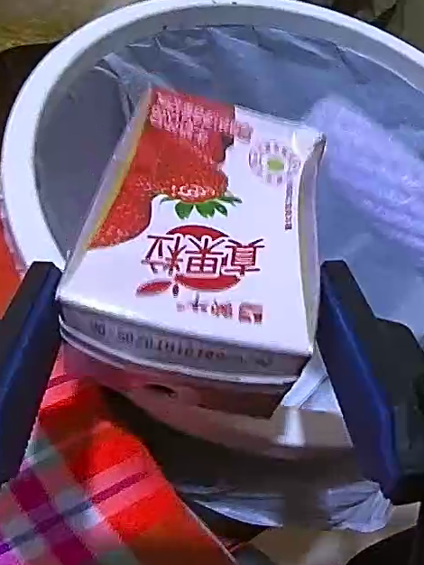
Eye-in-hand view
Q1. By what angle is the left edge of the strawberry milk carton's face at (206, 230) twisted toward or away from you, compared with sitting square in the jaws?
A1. Toward me by 7 degrees

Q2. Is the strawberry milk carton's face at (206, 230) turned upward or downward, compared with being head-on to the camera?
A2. Upward

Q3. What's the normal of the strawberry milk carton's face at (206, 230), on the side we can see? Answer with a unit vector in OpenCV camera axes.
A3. x=0.16, y=-0.55, z=-0.82

